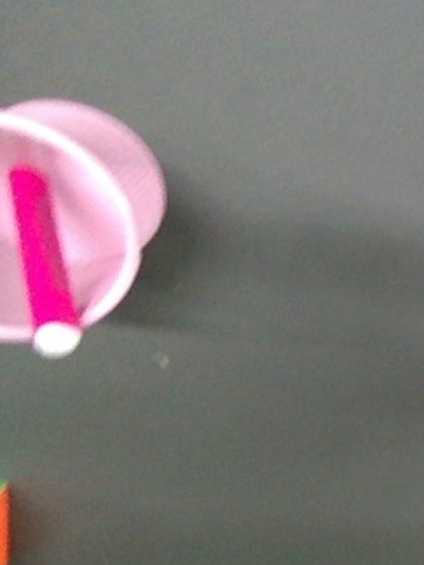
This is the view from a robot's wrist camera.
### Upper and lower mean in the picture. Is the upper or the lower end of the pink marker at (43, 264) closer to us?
Lower.

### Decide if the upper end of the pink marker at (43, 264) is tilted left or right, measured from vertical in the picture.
Left.

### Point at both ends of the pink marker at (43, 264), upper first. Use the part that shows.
(25, 166) and (60, 357)

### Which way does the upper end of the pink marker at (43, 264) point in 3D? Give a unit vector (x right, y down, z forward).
(-0.19, -0.72, 0.67)

